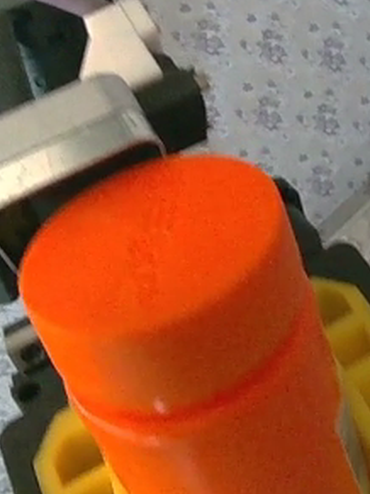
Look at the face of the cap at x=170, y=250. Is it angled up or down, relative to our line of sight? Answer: up
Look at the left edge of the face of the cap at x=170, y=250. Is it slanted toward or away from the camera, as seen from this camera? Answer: away
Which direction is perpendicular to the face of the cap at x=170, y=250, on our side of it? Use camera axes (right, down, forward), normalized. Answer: (-0.28, -0.73, -0.62)
